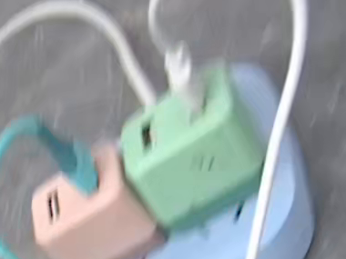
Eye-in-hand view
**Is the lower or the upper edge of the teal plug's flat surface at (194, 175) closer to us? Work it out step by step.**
Normal (right, down, forward): [0.15, 0.62, -0.77]
Result: upper

